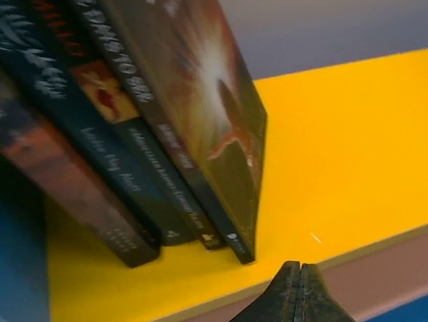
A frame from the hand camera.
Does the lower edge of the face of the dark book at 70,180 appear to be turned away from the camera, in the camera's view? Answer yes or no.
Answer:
Yes
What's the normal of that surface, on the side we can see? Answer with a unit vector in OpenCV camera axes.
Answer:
x=0.29, y=0.57, z=-0.77
